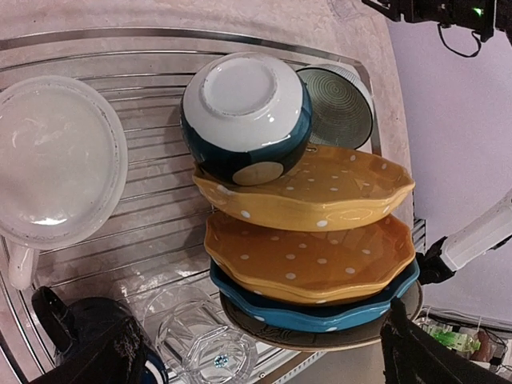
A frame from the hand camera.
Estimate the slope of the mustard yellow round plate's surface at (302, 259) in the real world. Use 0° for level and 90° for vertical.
72 degrees
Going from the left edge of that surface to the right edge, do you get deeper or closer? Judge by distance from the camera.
Deeper
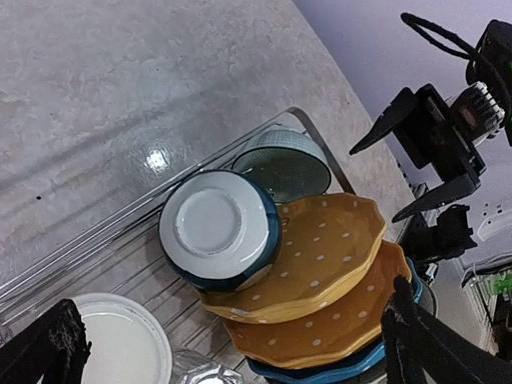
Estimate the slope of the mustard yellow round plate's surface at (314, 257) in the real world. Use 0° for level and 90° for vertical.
74 degrees
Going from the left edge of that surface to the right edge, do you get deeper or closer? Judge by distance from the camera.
Closer
